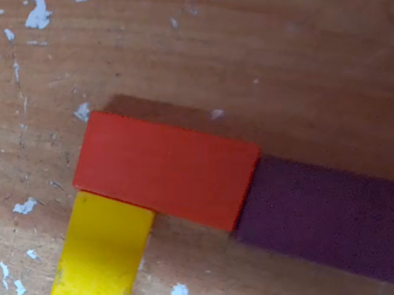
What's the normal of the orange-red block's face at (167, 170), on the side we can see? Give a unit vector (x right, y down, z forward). (0.07, -0.12, -0.99)
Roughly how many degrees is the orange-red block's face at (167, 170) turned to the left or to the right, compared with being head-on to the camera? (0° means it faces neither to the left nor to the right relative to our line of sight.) 1 degree right
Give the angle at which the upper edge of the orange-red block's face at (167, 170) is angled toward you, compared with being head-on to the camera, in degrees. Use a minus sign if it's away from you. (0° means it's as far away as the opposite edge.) -4
